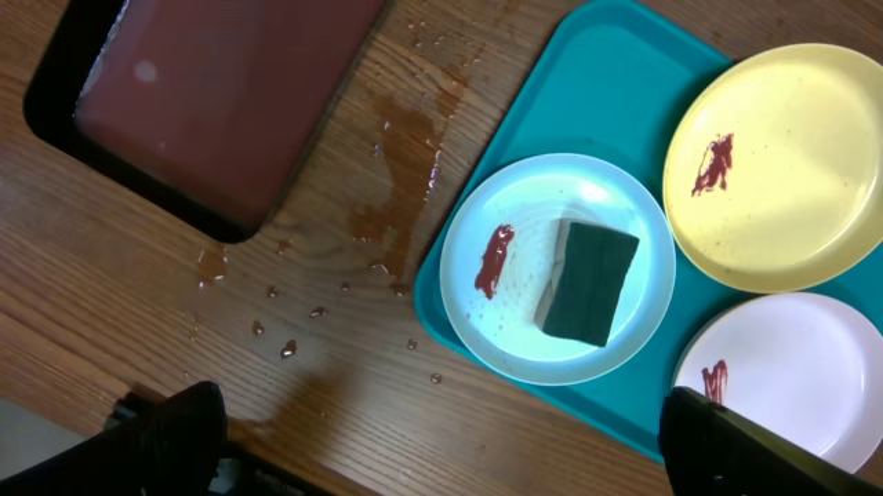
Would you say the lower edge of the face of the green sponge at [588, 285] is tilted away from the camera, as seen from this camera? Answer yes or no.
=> yes
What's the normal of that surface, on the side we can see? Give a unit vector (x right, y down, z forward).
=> [0.01, 0.11, -0.99]
